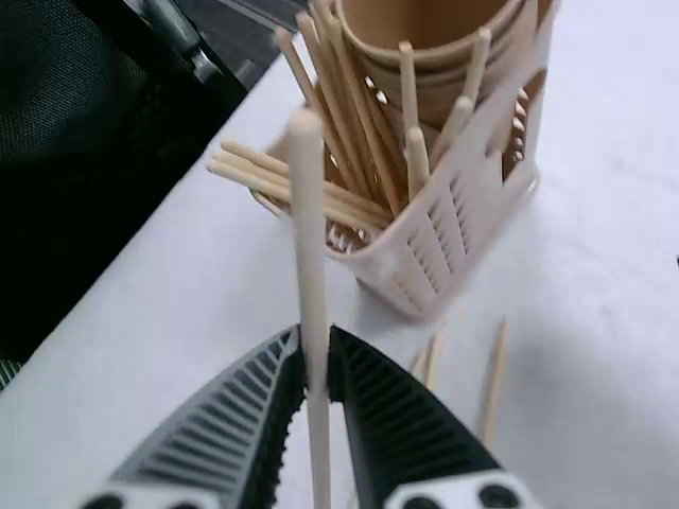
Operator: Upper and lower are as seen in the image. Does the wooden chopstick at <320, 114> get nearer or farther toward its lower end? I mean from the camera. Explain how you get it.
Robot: Ends: lower <357, 192>; upper <279, 28>
Axis, upper to lower (right, down, forward): [0.38, 0.66, 0.65]
Result: Farther
